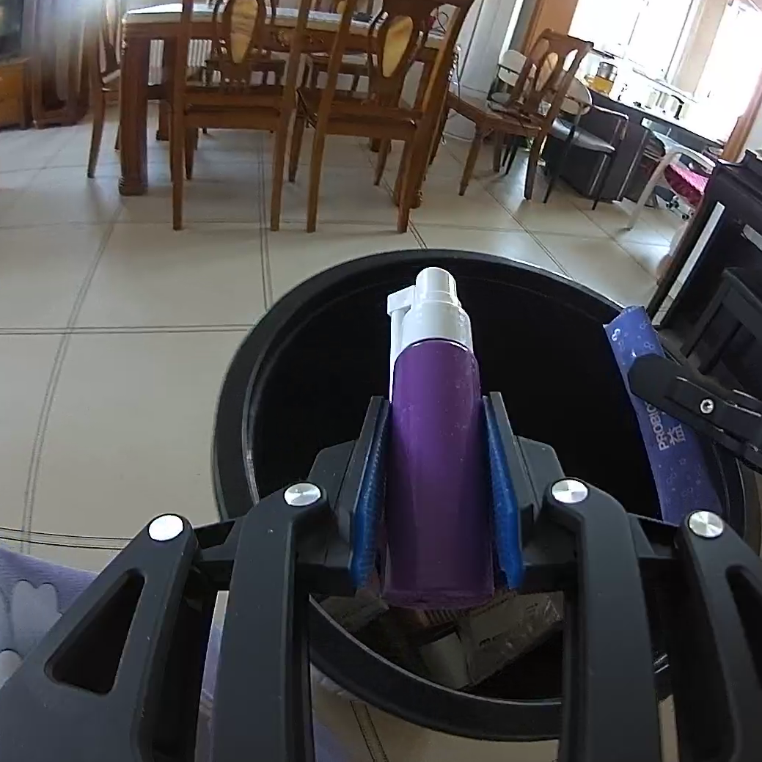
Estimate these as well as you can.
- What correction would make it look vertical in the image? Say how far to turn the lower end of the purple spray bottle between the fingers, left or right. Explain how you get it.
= Ends: lower (444, 608); upper (430, 267)
Result: Turn it 2° left.
